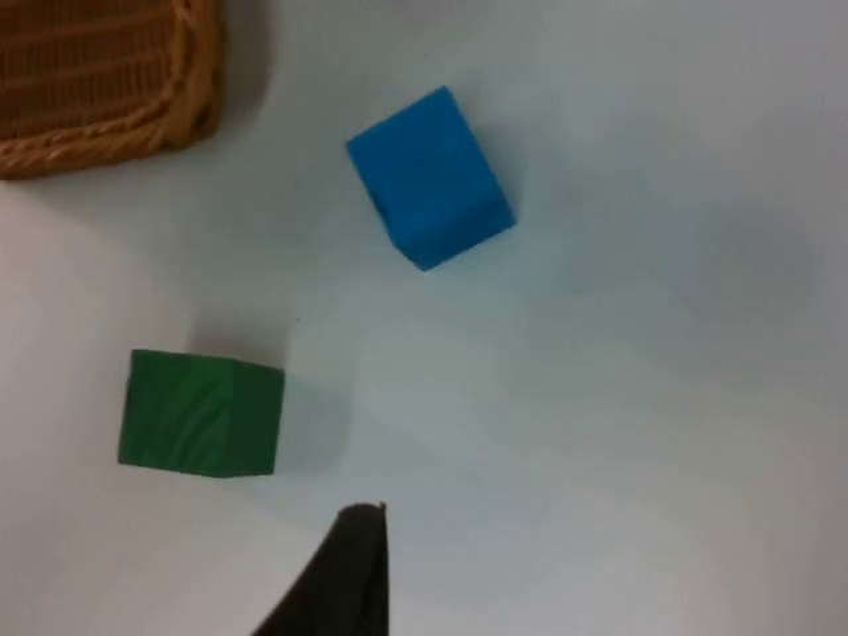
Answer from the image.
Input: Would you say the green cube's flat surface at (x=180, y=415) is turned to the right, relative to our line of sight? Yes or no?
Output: no
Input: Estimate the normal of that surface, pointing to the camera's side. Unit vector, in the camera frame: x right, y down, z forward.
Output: (-0.23, -0.14, -0.96)
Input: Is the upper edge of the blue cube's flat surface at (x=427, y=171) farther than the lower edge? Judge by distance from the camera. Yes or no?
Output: yes
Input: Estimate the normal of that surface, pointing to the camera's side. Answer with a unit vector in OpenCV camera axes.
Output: (-0.22, -0.17, -0.96)
